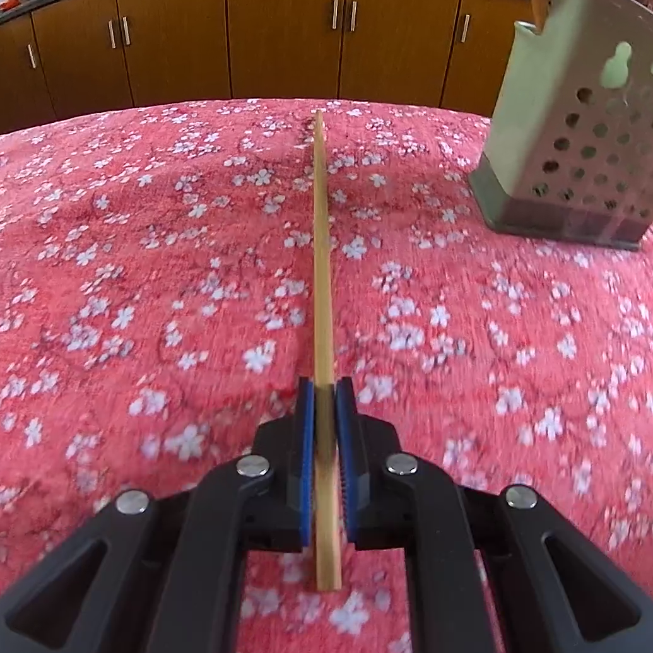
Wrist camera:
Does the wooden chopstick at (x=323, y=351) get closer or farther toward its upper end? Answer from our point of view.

Farther

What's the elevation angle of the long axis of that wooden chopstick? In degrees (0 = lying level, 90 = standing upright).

0°

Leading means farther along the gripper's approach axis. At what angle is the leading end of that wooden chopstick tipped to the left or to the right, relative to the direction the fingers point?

1° to the left

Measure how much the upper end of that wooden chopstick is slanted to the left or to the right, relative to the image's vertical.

1° to the left

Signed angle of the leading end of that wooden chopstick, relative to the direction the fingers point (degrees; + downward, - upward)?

-36

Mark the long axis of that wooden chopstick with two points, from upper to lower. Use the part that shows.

(x=318, y=110) and (x=328, y=590)

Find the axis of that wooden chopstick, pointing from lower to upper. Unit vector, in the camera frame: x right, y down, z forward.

[-0.02, -0.83, 0.56]

